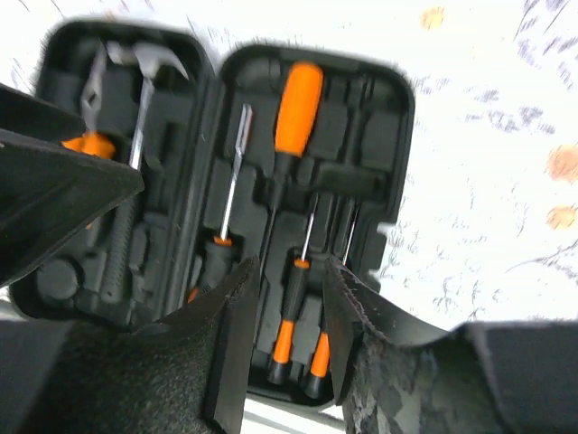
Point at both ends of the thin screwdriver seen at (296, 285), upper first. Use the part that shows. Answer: (316, 195) and (274, 383)
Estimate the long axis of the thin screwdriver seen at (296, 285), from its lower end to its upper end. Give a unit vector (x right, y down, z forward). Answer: [0.21, -0.98, -0.03]
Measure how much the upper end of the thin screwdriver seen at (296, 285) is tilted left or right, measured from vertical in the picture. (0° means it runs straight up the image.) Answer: Right by 13°.
